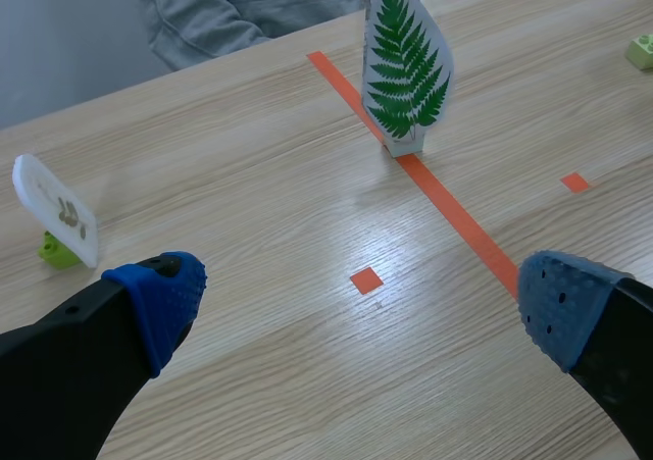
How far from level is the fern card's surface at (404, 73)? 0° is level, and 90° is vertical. 74°.
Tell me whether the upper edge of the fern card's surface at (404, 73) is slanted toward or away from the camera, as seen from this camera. Toward the camera.
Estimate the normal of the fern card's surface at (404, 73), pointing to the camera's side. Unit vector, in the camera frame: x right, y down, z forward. x=0.05, y=0.63, z=-0.78
